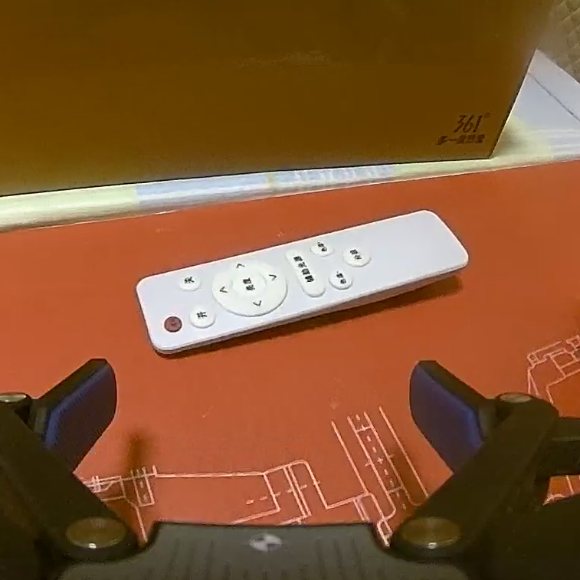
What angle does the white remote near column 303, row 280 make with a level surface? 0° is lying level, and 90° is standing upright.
6 deg
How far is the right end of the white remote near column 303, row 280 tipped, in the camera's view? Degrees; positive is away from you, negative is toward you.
21
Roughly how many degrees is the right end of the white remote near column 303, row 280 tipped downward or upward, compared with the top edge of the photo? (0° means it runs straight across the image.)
up by 15 deg
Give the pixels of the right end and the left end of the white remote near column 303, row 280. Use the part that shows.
column 462, row 235 and column 144, row 322
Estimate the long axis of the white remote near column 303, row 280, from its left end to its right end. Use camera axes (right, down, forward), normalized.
(0.92, -0.25, 0.31)
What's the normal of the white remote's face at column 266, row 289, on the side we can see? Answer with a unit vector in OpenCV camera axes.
(0.08, -0.63, -0.77)
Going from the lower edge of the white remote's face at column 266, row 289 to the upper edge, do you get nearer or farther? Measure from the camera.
farther
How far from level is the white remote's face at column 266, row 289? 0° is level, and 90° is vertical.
6 deg
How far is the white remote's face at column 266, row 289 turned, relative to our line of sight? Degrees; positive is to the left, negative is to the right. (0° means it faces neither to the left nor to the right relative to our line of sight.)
-4
